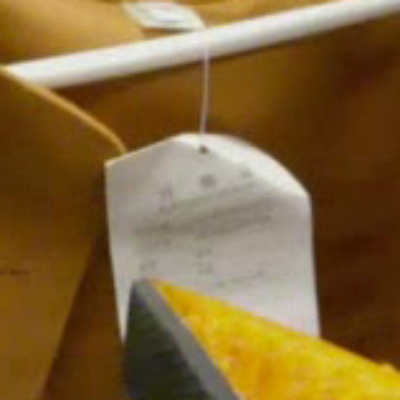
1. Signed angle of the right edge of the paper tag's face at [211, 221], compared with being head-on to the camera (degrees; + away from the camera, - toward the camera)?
3
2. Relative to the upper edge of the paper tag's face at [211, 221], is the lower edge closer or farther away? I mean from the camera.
Farther away
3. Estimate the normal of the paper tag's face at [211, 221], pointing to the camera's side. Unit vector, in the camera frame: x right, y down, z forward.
[0.04, 0.24, -0.97]
